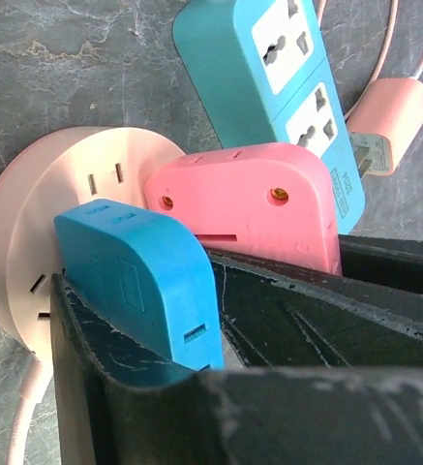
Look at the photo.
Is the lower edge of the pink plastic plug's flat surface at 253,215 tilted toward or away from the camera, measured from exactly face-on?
away
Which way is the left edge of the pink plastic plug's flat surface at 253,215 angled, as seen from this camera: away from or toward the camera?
away
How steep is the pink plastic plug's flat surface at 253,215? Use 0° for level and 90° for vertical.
75 degrees
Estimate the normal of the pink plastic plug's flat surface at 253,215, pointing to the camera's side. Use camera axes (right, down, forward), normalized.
[-0.40, 0.45, -0.80]
